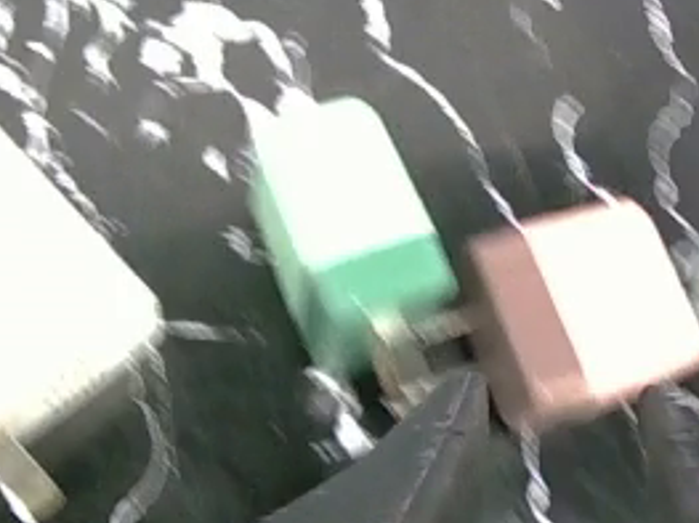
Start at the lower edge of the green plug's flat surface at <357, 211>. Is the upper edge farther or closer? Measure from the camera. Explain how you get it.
Normal (right, down, forward): [0.09, -0.41, -0.91]
Result: Farther
